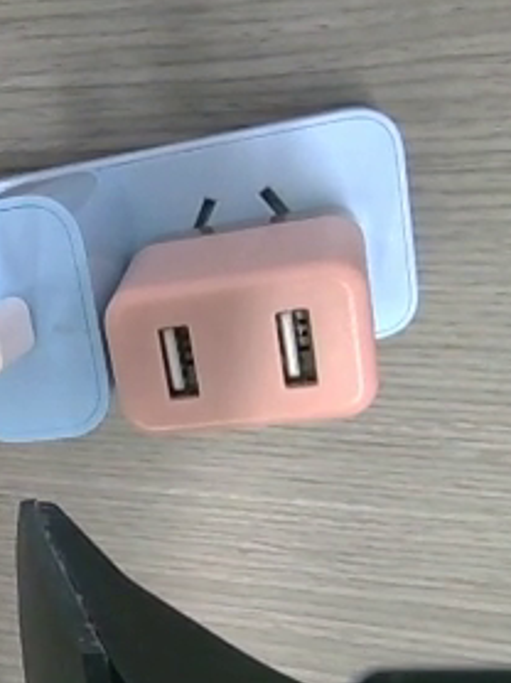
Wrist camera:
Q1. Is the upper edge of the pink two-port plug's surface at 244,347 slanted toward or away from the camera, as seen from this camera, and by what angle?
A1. 16 degrees toward

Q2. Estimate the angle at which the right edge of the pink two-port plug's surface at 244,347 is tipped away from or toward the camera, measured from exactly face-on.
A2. 5 degrees toward

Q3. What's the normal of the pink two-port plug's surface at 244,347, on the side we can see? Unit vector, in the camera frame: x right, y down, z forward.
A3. (-0.07, 0.27, -0.96)

